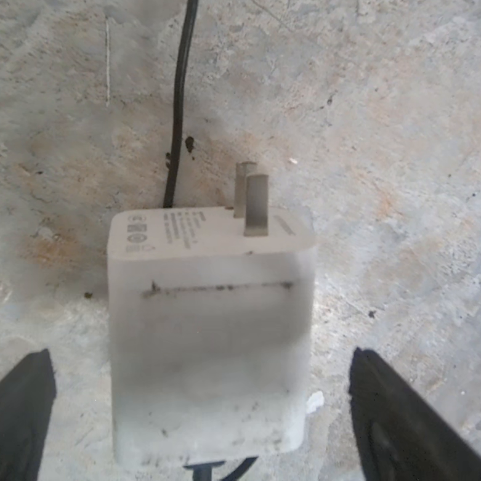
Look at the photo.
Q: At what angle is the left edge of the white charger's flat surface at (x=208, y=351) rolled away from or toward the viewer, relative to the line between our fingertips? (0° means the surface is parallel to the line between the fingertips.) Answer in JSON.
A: {"direction": "toward", "degrees": 6}
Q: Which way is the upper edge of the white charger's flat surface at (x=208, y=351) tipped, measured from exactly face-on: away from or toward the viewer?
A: toward
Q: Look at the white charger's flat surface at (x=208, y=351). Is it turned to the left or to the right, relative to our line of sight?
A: right
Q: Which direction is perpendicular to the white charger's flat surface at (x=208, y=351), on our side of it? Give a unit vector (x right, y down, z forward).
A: (0.21, 0.37, -0.90)
